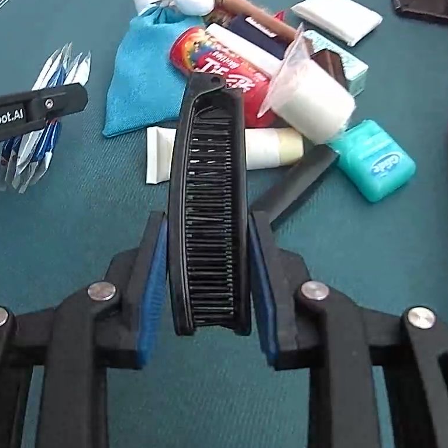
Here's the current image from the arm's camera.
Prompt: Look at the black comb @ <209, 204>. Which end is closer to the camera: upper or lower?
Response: the lower end

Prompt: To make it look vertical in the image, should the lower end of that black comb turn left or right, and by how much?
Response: 0 degrees

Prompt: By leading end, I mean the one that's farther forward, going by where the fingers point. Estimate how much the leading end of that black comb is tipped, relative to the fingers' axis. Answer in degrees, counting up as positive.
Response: 43

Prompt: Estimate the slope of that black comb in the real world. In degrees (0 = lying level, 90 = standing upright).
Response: 11 degrees

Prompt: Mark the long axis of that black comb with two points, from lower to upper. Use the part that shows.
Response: <210, 336> and <208, 72>

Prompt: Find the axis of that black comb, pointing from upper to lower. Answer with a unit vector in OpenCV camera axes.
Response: [0.02, 0.96, -0.29]

